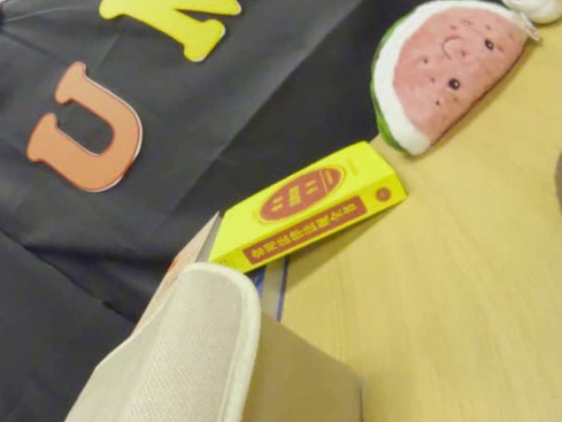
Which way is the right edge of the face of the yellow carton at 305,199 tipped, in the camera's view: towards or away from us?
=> Towards us
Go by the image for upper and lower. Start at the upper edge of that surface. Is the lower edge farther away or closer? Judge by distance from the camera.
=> Closer
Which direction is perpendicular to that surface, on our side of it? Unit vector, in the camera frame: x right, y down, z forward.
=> x=-0.52, y=-0.76, z=-0.38
